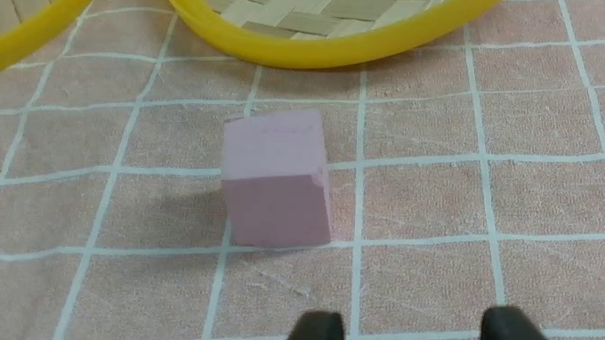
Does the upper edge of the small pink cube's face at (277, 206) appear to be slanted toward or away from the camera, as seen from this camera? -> toward
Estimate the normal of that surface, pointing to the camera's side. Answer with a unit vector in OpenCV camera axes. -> [-0.05, 0.66, -0.75]
